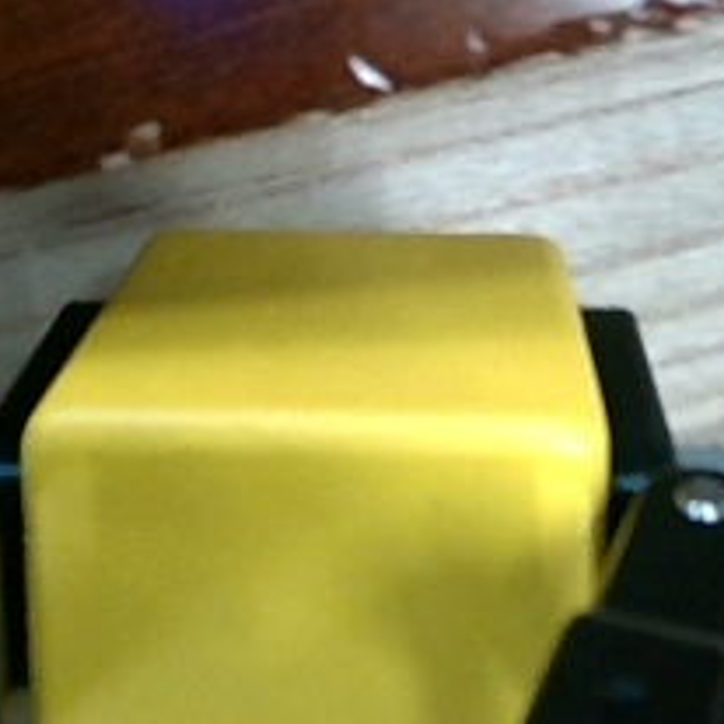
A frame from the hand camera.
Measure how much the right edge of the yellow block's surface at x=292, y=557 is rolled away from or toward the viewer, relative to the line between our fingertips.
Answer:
Toward by 2 degrees.
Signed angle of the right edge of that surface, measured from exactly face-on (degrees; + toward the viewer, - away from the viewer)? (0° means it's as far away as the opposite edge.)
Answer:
8
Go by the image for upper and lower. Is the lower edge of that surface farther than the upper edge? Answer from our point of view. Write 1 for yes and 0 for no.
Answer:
1
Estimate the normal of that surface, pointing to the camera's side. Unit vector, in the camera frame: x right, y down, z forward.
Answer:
x=-0.08, y=0.38, z=-0.92
